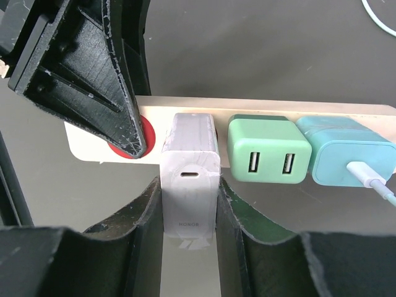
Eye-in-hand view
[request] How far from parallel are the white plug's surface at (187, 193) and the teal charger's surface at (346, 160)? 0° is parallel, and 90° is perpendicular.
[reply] 3 deg.
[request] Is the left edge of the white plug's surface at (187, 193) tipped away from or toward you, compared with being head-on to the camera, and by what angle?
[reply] Away by 3 deg.
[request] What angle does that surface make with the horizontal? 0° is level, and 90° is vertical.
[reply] 26 deg.
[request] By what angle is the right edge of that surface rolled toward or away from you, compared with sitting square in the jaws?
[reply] Toward by 1 deg.
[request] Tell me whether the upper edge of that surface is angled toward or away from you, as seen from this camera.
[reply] Toward.
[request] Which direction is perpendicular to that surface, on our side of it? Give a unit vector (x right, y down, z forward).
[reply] [-0.01, 0.39, -0.92]
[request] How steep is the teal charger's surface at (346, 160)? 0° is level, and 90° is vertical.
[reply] 24 deg.
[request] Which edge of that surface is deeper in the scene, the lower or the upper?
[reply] Lower.
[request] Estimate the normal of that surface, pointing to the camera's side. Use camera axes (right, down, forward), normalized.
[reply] [-0.06, 0.38, -0.92]
